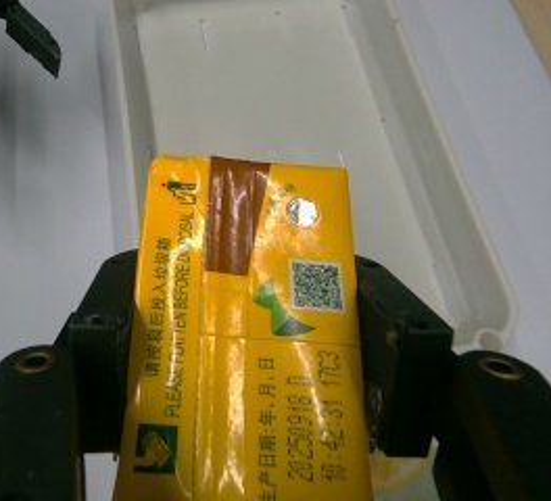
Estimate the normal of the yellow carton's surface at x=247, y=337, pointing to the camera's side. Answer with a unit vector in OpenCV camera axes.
[0.18, -0.35, -0.92]

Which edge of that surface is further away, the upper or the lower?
the upper edge

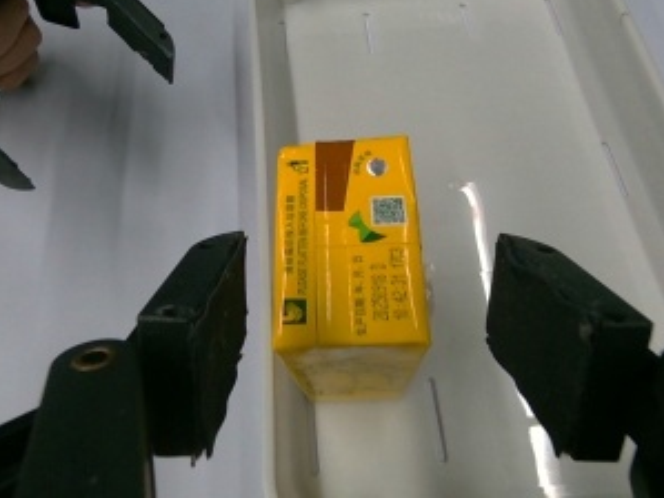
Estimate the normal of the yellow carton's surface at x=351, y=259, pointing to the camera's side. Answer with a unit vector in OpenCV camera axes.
[-0.04, -0.41, -0.91]

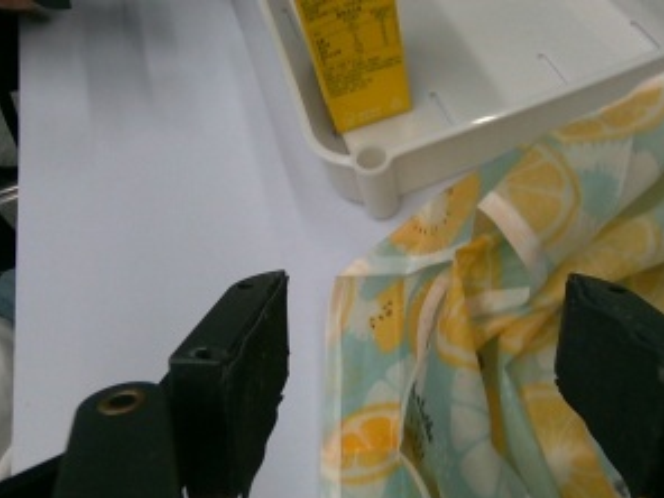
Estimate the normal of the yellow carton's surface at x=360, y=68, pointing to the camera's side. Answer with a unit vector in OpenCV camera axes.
[0.24, 0.78, -0.57]

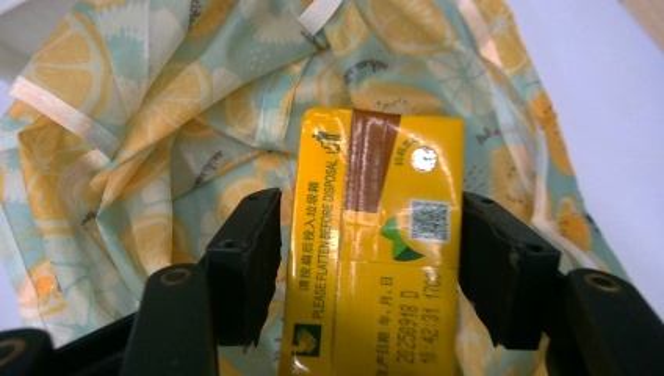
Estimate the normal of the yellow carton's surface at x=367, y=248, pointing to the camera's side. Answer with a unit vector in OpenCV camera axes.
[0.05, -0.15, -0.99]

